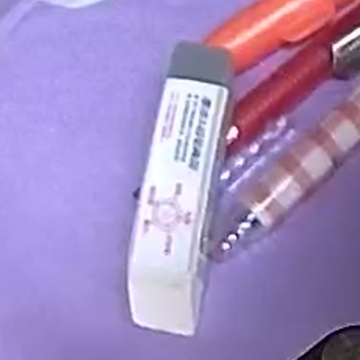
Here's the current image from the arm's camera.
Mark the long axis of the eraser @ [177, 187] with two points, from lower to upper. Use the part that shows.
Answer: [158, 330] and [206, 45]
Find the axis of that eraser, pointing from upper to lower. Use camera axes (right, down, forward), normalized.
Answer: (-0.22, 0.92, -0.32)
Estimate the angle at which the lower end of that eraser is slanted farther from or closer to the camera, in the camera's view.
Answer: closer to the camera by 19°
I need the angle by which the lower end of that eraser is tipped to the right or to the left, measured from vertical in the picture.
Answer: to the left by 10°
